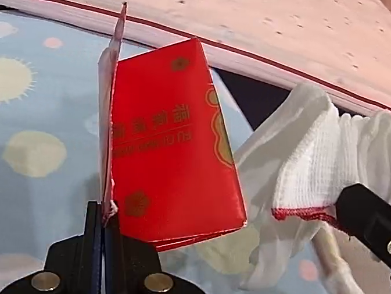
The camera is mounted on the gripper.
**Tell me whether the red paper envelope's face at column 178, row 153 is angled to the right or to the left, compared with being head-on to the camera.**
left

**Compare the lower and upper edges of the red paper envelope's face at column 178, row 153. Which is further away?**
upper

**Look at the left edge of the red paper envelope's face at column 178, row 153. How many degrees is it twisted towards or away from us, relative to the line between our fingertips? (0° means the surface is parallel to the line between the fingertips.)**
away by 22°

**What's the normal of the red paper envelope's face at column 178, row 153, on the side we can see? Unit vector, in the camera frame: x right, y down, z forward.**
[-0.14, -0.40, -0.91]

